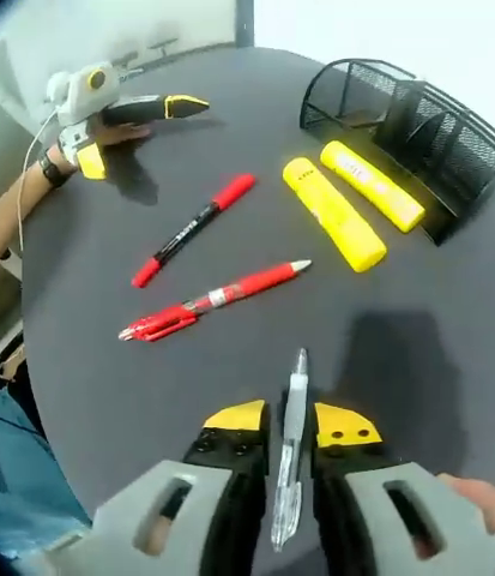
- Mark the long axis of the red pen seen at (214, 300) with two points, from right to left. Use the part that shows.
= (310, 260) and (121, 342)
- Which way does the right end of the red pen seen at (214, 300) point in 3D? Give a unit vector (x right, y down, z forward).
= (0.92, -0.39, 0.08)
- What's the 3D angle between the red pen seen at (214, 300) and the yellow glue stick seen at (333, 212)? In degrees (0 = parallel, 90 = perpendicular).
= 88 deg
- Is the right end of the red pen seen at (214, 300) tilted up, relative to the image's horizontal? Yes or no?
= yes
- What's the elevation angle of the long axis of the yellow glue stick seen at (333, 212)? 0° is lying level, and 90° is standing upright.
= 0 deg
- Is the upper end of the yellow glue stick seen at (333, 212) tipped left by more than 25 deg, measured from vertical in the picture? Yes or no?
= yes
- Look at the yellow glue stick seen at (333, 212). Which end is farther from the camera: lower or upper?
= the upper end
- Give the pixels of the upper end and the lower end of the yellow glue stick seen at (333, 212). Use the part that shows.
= (290, 161) and (373, 265)
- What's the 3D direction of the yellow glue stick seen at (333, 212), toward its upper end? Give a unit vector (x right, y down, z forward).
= (-0.41, -0.81, 0.41)
